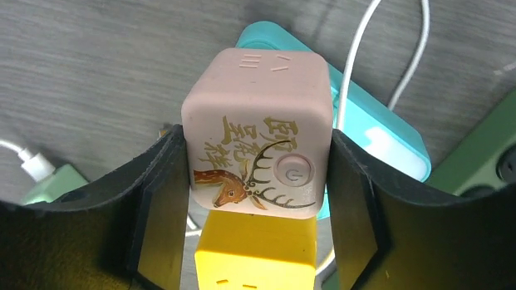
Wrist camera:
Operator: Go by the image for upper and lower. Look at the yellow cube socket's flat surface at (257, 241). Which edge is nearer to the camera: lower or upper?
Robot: the lower edge
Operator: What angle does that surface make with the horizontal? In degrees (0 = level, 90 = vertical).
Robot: 72 degrees
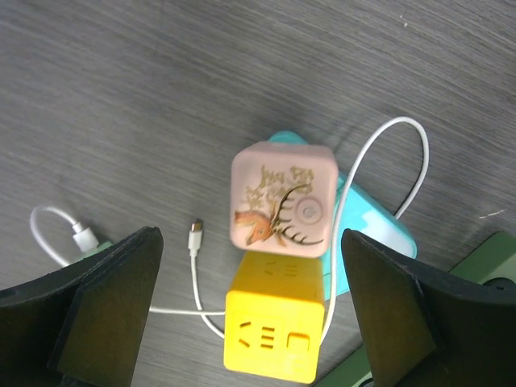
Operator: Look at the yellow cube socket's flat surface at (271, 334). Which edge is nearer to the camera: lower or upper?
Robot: the upper edge
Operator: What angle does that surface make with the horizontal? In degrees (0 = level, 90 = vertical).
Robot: 12 degrees
